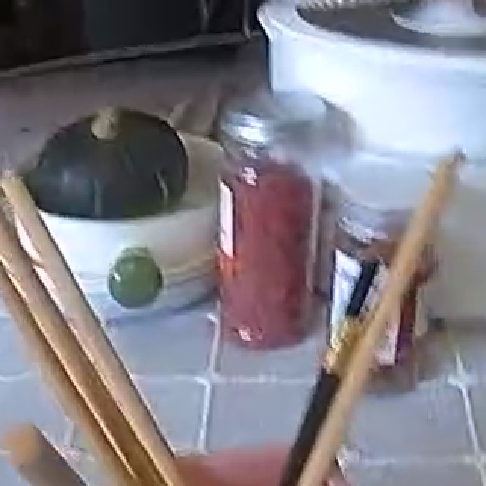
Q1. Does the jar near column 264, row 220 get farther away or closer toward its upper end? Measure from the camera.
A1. Closer

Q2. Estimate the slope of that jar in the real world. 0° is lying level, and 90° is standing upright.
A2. 87 degrees

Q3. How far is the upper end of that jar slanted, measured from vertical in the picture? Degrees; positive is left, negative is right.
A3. 2

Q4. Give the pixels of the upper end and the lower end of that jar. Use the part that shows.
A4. column 259, row 94 and column 269, row 347

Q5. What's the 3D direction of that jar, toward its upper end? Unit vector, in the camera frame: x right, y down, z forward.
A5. (-0.05, -0.90, -0.43)

